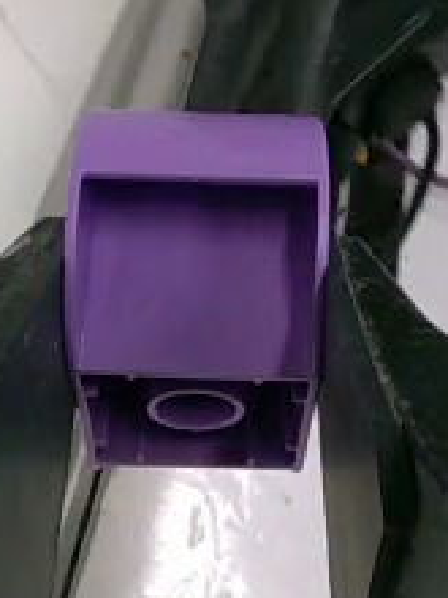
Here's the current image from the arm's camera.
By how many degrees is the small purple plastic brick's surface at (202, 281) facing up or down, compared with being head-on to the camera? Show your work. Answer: Normal (right, down, forward): [0.01, -0.07, -1.00]
Result: Up by 5 degrees
